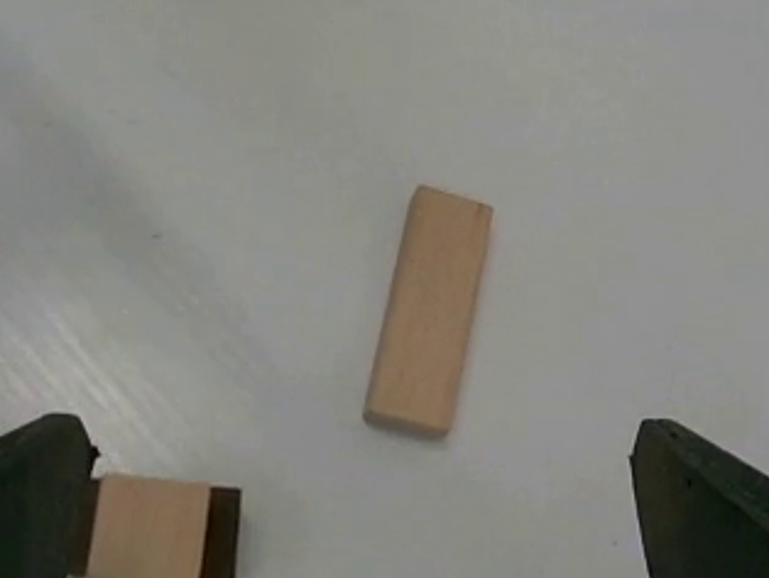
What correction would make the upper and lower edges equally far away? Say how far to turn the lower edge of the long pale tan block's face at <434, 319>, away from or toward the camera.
Turn it 15 degrees away from the camera.

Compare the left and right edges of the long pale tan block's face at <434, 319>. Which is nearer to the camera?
Left.

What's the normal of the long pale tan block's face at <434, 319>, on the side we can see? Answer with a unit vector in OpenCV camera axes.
x=0.20, y=-0.28, z=-0.94

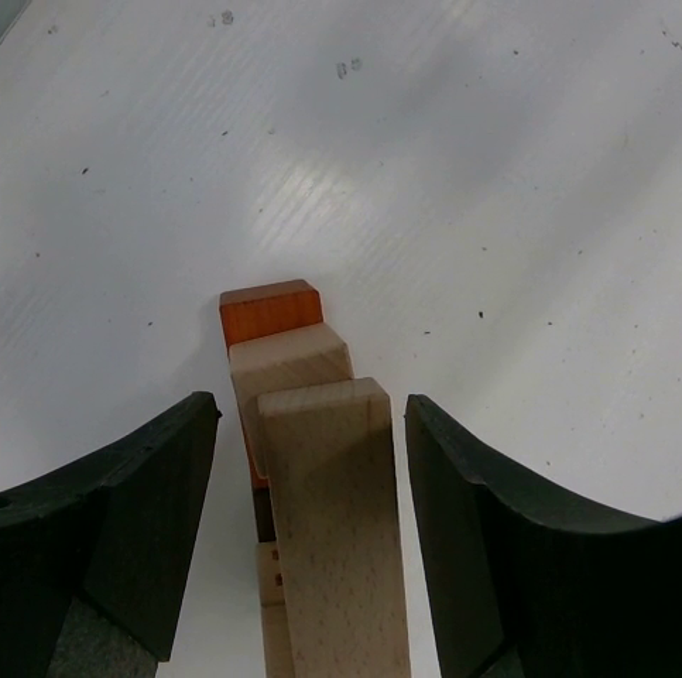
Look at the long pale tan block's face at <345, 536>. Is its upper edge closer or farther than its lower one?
Closer.

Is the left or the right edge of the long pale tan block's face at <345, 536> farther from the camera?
Right.

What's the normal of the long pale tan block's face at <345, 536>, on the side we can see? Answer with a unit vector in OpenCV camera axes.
x=0.15, y=0.22, z=-0.96

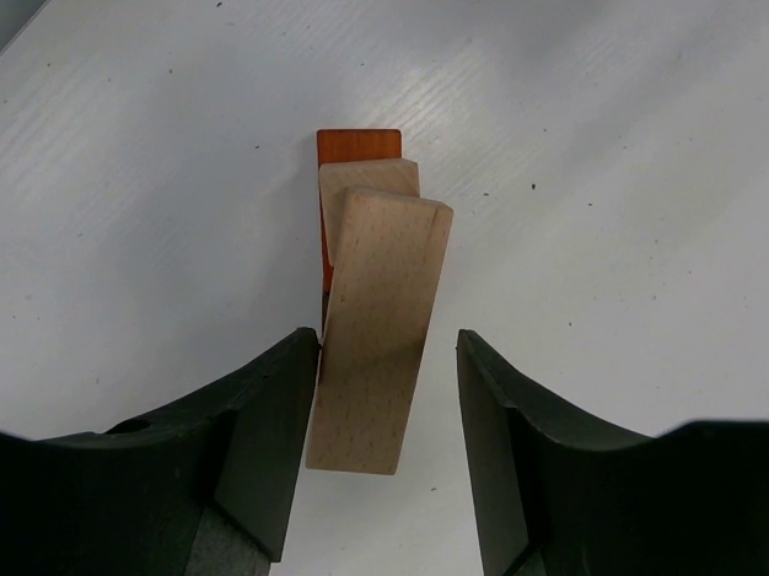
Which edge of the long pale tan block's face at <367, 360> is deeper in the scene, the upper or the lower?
Lower.

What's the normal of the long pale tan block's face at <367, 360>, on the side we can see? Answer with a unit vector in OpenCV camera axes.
x=0.03, y=0.33, z=-0.94

